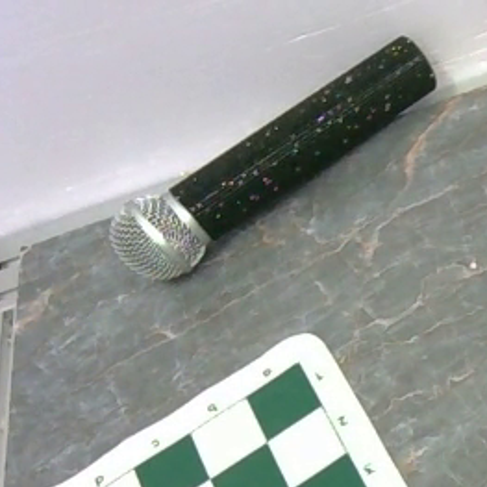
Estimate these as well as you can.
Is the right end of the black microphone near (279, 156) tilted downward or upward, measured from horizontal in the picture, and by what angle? up by 34°
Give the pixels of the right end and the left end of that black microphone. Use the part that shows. (425, 58) and (124, 261)
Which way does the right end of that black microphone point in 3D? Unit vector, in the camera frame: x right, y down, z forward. (0.79, -0.61, 0.04)
